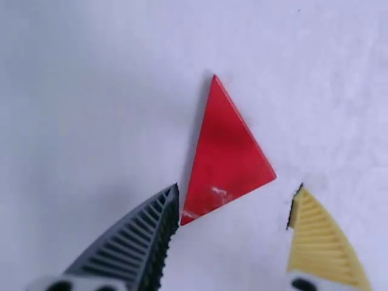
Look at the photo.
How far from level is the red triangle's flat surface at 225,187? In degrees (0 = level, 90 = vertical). 4°.
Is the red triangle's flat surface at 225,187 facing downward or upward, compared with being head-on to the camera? Down.
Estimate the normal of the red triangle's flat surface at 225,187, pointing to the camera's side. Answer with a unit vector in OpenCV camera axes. (-0.15, 0.31, -0.94)
